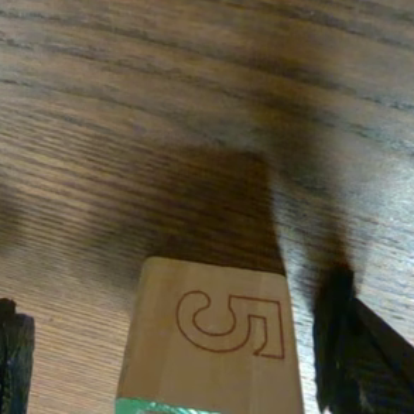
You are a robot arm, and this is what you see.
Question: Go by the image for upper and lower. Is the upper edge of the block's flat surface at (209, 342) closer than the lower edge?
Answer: no

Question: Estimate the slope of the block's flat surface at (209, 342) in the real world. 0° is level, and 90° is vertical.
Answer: 90 degrees

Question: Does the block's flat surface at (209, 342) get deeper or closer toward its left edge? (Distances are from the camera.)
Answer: closer

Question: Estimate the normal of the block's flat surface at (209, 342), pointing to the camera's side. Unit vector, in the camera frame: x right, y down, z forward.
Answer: (0.11, -0.74, -0.66)

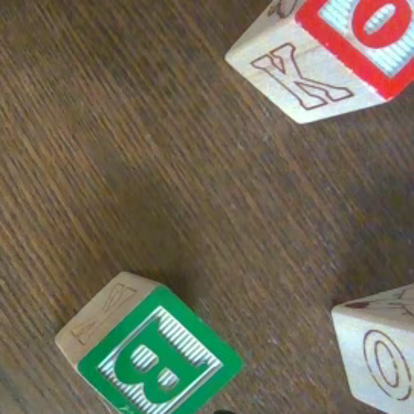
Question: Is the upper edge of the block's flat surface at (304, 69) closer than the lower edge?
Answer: yes

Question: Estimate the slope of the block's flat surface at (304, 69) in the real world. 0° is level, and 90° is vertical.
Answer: 86 degrees

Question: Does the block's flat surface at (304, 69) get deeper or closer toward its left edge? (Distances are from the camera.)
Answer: deeper

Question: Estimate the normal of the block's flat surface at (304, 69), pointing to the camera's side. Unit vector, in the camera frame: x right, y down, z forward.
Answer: (-0.58, 0.73, -0.35)

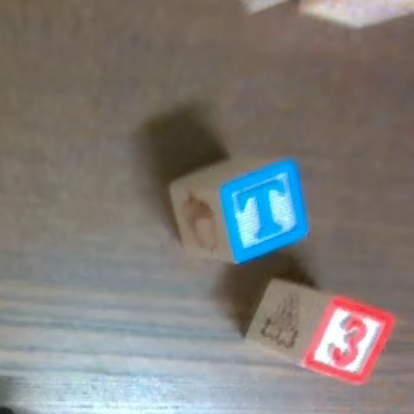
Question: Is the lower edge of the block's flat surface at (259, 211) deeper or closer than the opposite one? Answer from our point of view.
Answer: deeper

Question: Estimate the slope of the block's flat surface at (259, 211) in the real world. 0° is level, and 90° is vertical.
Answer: 2 degrees

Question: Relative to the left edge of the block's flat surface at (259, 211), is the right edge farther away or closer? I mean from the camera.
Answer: farther away

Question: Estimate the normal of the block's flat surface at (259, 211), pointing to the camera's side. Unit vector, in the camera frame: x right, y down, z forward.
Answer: (0.57, 0.11, -0.82)

